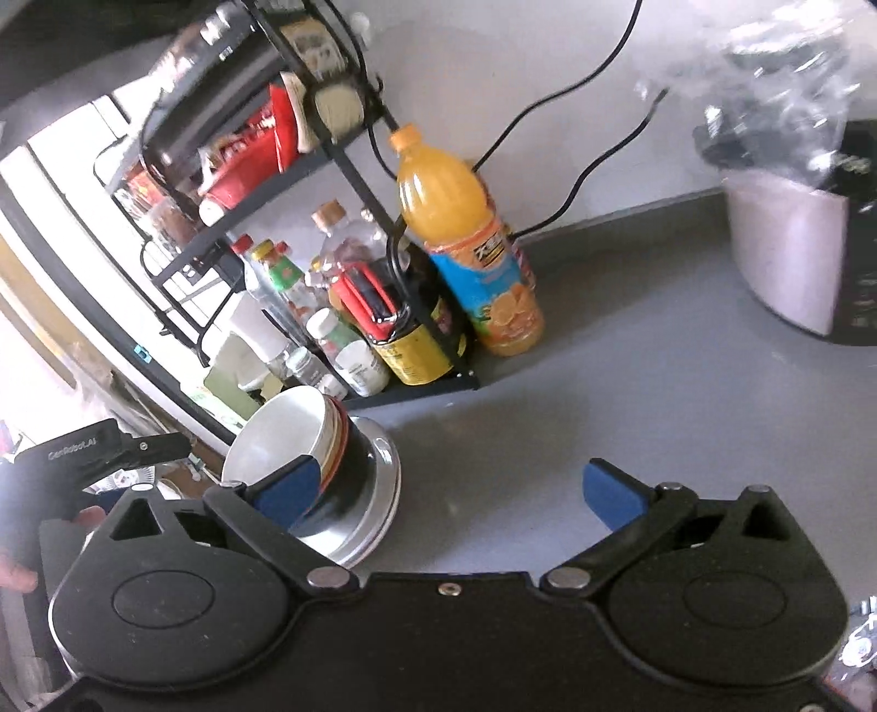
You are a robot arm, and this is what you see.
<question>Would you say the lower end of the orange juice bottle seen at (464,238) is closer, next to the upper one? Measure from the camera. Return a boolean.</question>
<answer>false</answer>
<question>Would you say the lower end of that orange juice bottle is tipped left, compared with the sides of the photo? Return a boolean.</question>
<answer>false</answer>
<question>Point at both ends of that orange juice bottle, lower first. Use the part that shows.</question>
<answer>(524,351) and (399,129)</answer>
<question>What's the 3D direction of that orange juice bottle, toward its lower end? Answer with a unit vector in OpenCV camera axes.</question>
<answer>[0.49, 0.71, 0.51]</answer>
